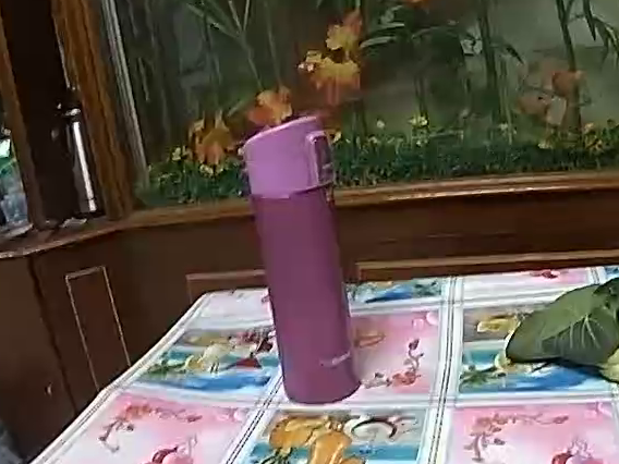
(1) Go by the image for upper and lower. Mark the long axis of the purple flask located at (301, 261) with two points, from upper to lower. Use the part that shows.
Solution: (279, 119) and (322, 403)
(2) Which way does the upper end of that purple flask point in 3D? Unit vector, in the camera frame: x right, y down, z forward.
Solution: (-0.14, -0.95, -0.27)
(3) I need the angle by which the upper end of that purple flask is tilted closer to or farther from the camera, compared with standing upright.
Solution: 1° closer
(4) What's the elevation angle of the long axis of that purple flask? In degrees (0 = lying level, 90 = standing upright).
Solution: 89°
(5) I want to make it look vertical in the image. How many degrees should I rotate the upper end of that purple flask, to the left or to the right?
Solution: turn it 9° right
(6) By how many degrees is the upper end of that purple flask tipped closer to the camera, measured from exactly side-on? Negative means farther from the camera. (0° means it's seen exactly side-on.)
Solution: 19
